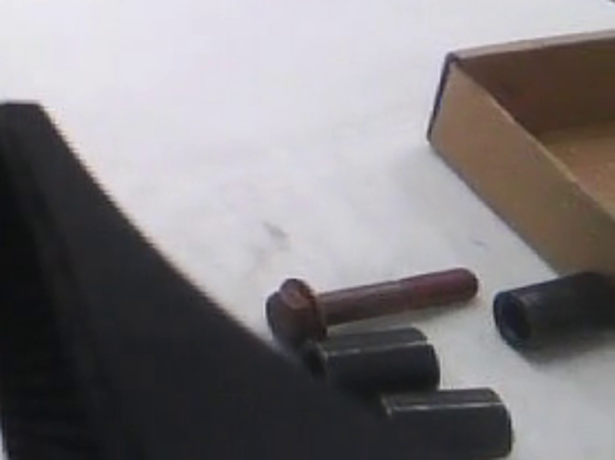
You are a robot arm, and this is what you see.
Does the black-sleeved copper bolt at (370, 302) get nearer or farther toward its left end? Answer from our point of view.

nearer

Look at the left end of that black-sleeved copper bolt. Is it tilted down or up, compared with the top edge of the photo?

down

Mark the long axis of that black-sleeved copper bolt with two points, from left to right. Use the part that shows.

(268, 320) and (477, 282)

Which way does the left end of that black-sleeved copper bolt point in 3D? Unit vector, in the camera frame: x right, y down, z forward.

(-0.77, 0.15, -0.62)

